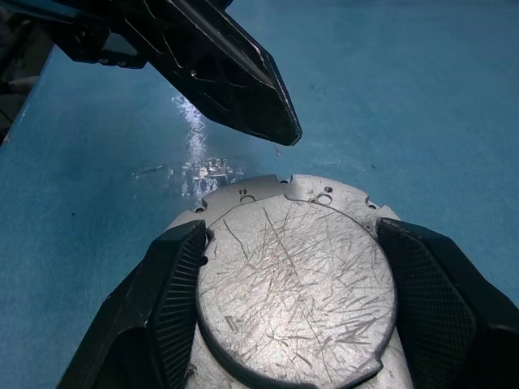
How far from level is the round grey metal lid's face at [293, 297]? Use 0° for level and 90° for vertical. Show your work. Normal (right, down, forward): [-0.05, -0.72, -0.70]
Up: [0.06, -0.67, -0.74]
Result: 7 degrees
